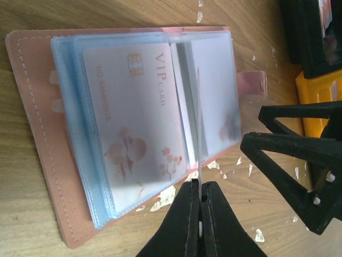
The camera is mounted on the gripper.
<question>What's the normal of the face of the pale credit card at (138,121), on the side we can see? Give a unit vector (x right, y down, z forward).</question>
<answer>x=0.66, y=0.13, z=-0.74</answer>
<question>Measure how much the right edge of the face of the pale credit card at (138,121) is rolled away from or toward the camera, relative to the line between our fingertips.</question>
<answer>48 degrees away</answer>
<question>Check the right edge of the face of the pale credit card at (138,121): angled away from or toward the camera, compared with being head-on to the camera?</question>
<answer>away</answer>
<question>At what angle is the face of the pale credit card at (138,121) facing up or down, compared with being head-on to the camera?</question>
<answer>8 degrees down</answer>
